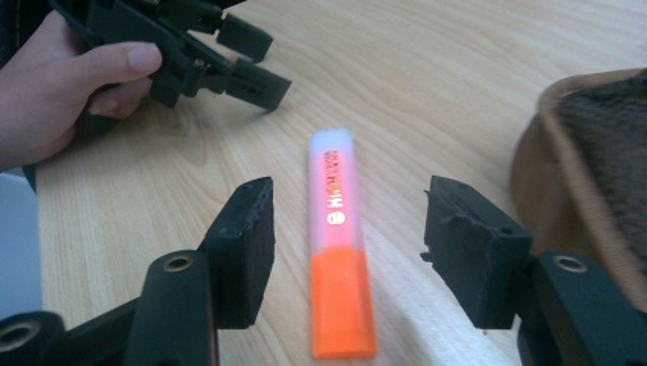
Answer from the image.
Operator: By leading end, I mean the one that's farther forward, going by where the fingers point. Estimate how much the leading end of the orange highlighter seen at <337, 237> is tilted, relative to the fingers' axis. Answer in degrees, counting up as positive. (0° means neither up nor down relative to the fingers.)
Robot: 33
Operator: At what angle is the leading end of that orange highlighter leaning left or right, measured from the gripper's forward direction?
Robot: 3° left
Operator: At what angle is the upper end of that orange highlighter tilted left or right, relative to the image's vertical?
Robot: 5° left
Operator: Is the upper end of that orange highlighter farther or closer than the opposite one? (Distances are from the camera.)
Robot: Farther
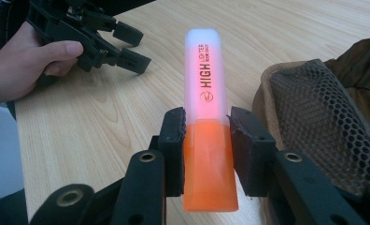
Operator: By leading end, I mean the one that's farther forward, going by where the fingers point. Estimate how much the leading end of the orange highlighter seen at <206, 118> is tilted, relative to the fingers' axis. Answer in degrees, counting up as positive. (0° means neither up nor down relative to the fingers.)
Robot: 42
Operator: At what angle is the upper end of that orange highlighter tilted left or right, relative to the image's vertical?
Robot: 3° left
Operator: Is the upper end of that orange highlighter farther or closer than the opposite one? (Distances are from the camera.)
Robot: Farther
